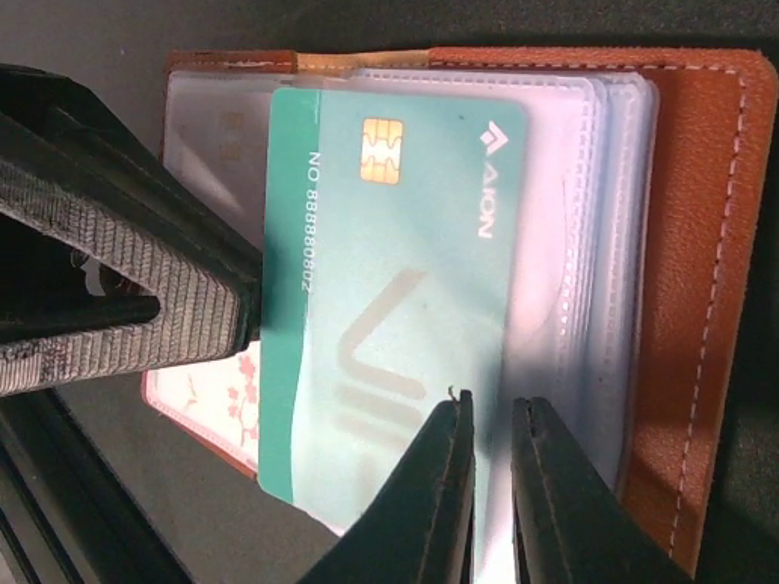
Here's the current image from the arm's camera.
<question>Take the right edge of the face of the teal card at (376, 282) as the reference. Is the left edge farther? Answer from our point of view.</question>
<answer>yes</answer>
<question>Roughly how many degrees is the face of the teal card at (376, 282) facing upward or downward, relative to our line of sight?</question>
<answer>10 degrees down</answer>
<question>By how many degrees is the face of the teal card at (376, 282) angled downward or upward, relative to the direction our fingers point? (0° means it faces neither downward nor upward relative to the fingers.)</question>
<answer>23 degrees up</answer>
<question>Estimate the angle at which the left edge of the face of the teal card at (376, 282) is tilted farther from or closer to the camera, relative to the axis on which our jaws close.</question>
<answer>29 degrees farther</answer>
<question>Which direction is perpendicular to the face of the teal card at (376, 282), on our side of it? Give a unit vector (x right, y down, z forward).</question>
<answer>(-0.62, 0.14, -0.77)</answer>
